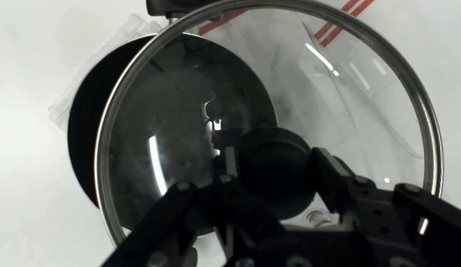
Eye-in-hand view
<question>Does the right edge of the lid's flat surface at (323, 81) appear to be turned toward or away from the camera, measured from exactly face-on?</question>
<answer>away from the camera</answer>
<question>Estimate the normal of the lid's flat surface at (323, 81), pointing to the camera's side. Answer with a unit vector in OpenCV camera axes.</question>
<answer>[0.08, 0.15, -0.99]</answer>
